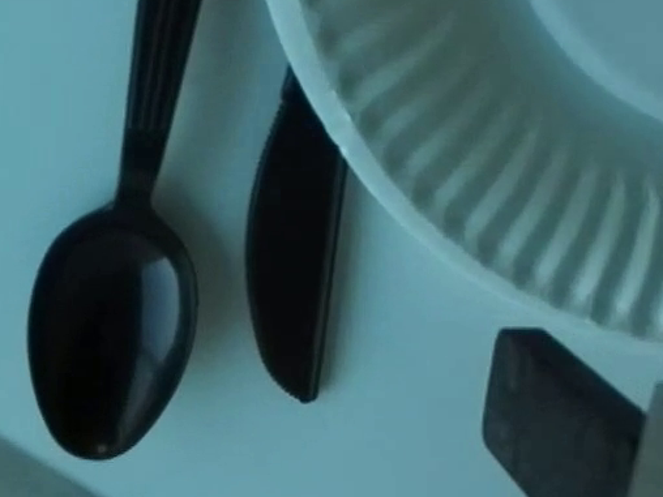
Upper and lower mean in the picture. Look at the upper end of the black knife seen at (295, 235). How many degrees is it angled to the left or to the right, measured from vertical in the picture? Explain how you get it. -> Ends: upper (298, 69); lower (292, 401)
Result: to the right by 1°
